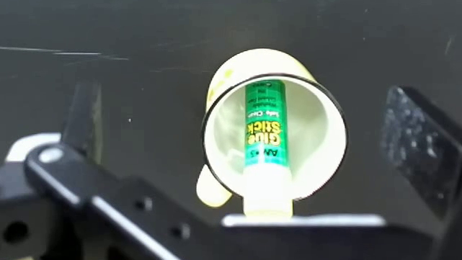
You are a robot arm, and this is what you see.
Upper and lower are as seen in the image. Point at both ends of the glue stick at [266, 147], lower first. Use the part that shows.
[269, 218] and [263, 80]
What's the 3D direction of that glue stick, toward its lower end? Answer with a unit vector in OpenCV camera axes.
x=0.00, y=0.91, z=-0.40
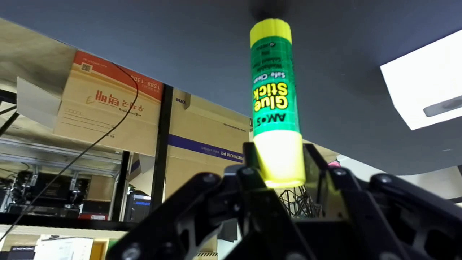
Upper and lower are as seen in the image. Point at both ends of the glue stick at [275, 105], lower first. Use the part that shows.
[283, 188] and [267, 19]
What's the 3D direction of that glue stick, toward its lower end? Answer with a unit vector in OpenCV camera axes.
x=0.03, y=0.93, z=-0.36
